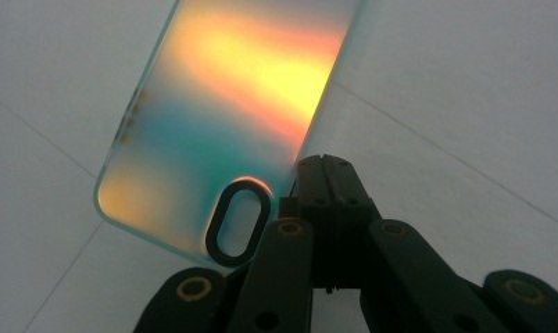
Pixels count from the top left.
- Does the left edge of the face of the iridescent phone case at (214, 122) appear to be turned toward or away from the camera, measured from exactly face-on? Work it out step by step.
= Normal (right, down, forward): (-0.14, -0.09, -0.99)
Result: Away.
